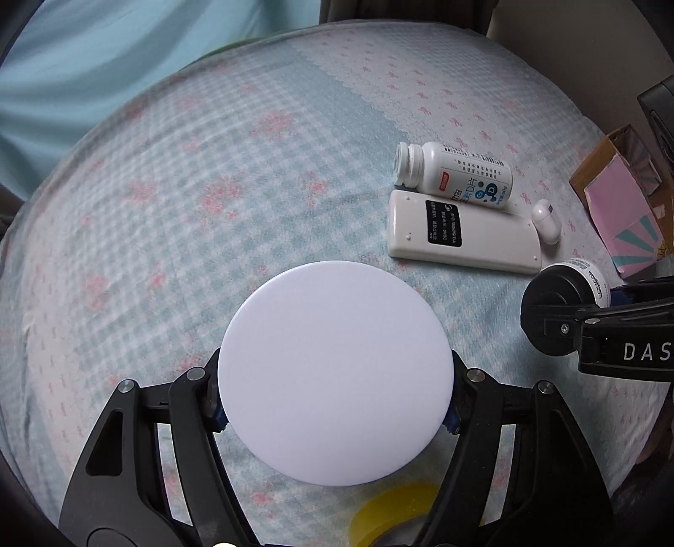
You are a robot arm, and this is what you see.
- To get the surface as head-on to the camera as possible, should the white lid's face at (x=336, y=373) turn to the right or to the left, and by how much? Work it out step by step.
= Normal (right, down, forward): x=0.00, y=-0.31, z=-0.95
Result: 0 degrees.
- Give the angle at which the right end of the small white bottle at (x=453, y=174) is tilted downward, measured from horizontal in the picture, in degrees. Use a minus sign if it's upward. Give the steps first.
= Ends: right (x=511, y=190); left (x=394, y=161)
Result: 14
